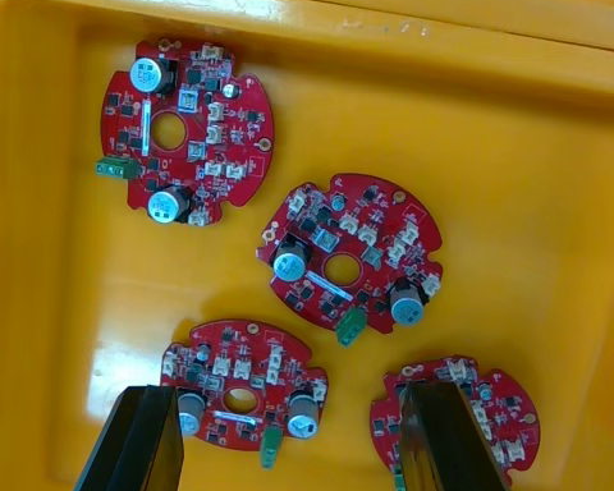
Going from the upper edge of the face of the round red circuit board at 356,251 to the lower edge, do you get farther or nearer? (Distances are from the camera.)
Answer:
Farther
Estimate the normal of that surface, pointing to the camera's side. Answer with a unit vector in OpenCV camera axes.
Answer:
(-0.08, 0.46, -0.88)
